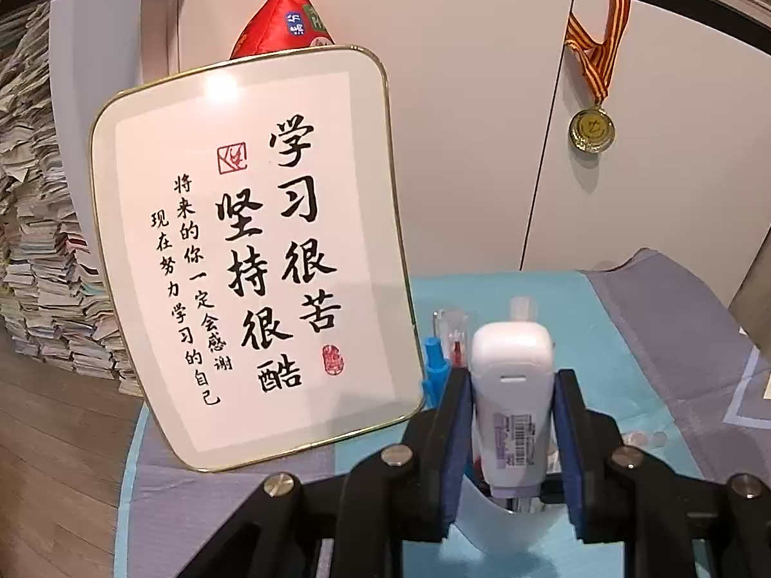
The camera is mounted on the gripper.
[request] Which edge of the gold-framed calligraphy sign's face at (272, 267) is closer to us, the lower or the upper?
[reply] upper
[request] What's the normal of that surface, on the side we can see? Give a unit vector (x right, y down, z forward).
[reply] x=0.22, y=0.22, z=-0.95
